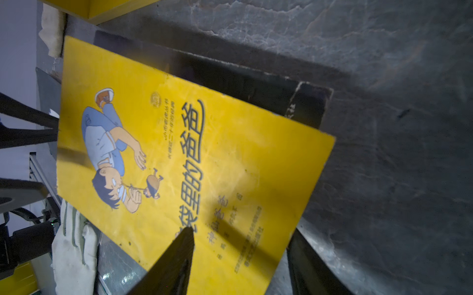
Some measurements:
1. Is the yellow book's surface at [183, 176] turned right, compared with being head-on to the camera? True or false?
False
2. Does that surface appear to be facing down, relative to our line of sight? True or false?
True
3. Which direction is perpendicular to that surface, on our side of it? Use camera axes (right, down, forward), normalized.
(-0.41, 0.15, -0.90)
